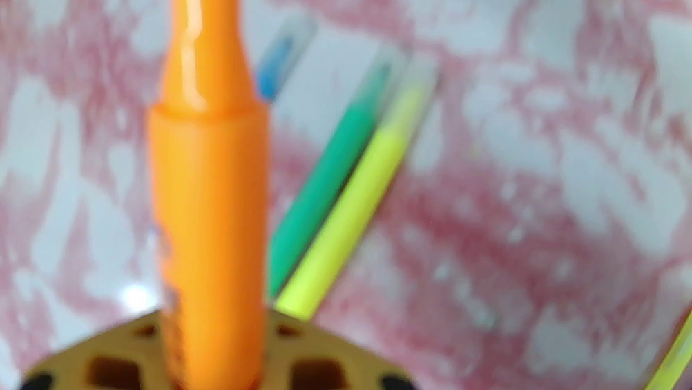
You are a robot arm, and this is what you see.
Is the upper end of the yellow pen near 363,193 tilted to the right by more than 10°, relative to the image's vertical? yes
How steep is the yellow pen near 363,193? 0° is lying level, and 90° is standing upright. 3°
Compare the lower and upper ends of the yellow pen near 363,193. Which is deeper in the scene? upper
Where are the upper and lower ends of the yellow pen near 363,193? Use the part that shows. 427,62 and 289,317
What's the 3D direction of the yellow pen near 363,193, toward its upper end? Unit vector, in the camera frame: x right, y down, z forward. [0.47, -0.86, 0.19]
